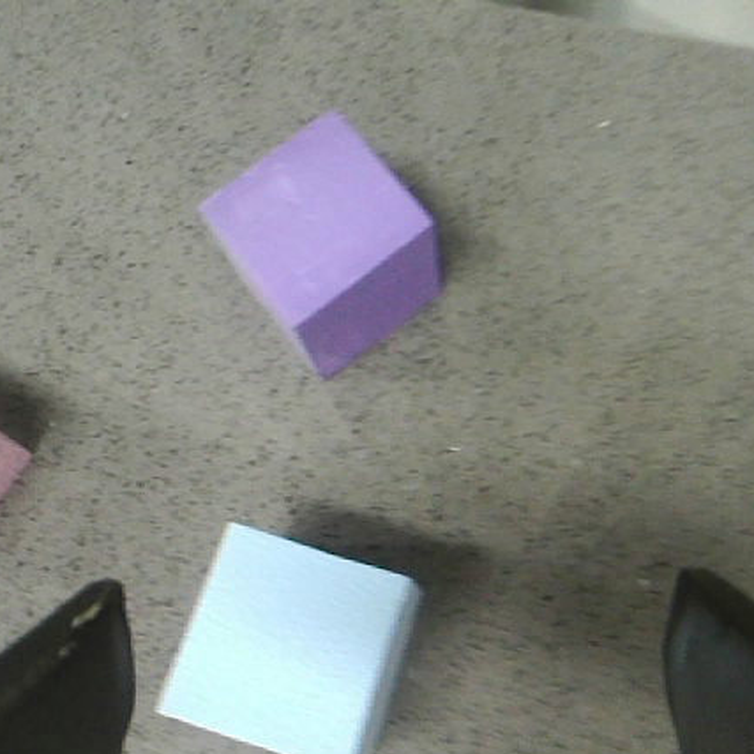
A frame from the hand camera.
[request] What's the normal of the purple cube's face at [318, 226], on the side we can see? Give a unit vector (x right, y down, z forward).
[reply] x=-0.10, y=-0.29, z=-0.95
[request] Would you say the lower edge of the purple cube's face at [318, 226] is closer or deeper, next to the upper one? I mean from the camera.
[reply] Closer.
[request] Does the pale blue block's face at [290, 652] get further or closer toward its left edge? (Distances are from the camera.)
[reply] Further.
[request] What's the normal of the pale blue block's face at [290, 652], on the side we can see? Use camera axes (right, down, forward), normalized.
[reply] x=-0.09, y=-0.32, z=-0.94
